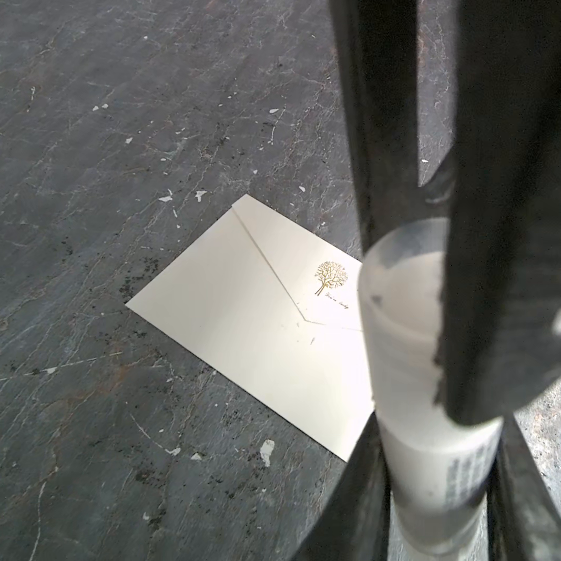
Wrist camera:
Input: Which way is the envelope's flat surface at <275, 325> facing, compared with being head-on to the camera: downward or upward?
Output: Upward.
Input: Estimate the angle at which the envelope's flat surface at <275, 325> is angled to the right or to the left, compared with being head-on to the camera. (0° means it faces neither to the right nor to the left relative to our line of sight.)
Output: To the left by 14 degrees.
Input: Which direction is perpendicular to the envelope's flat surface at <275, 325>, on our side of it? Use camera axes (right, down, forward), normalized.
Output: x=-0.22, y=-0.43, z=-0.87
